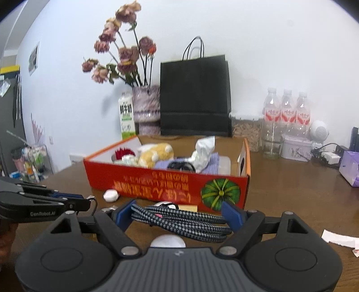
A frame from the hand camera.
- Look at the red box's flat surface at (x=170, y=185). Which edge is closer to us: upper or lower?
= upper
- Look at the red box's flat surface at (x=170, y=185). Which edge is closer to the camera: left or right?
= right
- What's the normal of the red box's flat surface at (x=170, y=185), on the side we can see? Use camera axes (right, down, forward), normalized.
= x=-0.33, y=0.31, z=-0.89
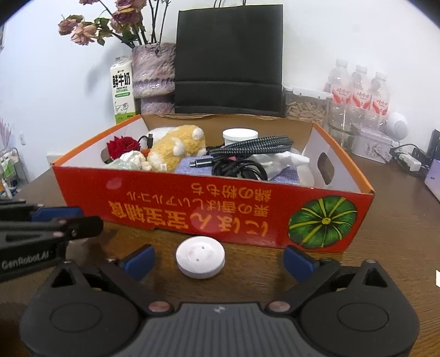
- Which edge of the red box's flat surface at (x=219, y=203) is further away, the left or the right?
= left
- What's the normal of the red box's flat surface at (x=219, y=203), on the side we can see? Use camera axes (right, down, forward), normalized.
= x=-0.18, y=0.52, z=-0.84
